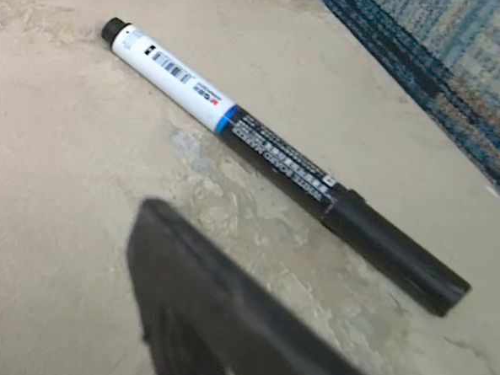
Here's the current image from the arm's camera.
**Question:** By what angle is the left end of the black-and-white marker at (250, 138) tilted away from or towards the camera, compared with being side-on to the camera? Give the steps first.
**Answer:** Ends: left (106, 23); right (459, 303)
Axis, right to left (right, down, forward): (-0.76, -0.64, 0.12)
Result: 9° away

